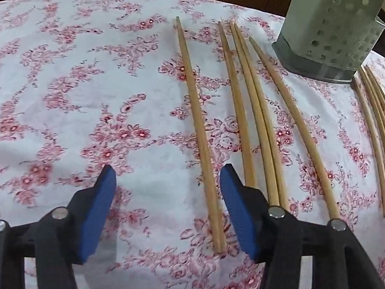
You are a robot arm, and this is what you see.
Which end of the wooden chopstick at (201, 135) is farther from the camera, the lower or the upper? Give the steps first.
Ends: lower (220, 254); upper (176, 17)
Axis, upper to lower (right, down, forward): (0.13, 0.86, -0.49)
Result: upper
